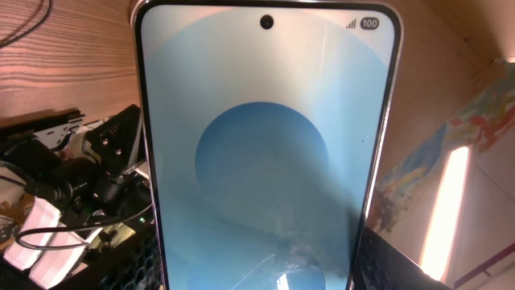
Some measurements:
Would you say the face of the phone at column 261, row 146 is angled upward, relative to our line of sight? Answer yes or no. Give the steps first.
Normal (right, down, forward): [-0.03, 0.31, -0.95]
Result: No
